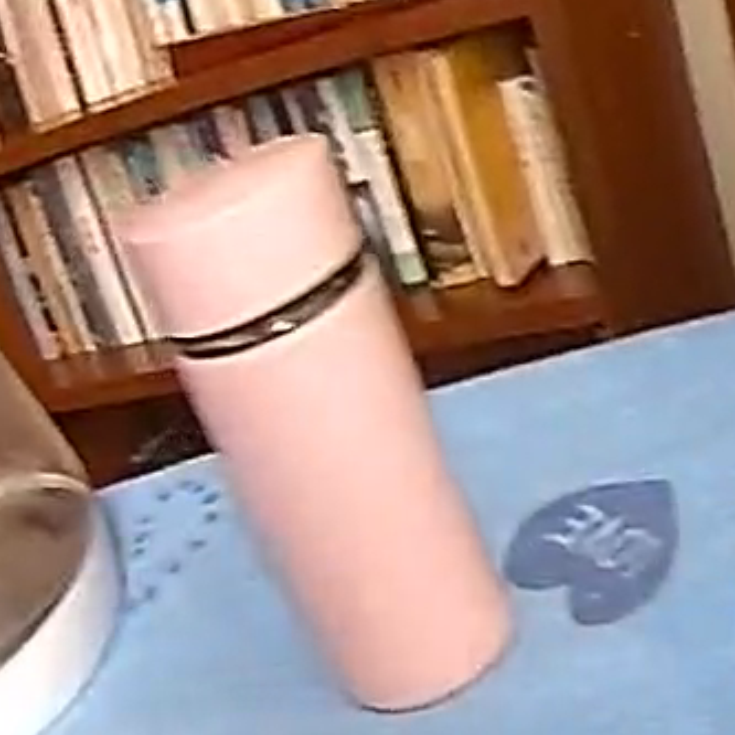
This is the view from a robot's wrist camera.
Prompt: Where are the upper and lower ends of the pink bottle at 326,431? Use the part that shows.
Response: 223,162 and 449,693

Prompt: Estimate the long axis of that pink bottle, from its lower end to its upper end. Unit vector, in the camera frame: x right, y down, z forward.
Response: x=-0.36, y=-0.86, z=-0.36

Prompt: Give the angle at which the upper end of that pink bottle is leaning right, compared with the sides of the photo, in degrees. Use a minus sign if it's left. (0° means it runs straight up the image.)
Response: -23

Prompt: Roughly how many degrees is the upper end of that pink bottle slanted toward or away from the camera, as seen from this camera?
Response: 24 degrees toward the camera

